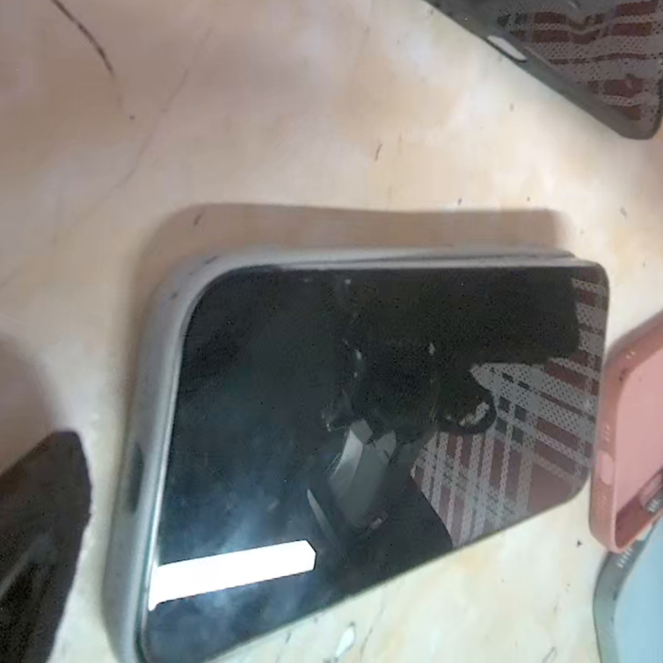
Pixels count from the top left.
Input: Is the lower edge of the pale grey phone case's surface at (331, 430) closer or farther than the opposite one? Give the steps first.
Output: Normal (right, down, forward): (0.55, 0.29, -0.78)
Result: farther
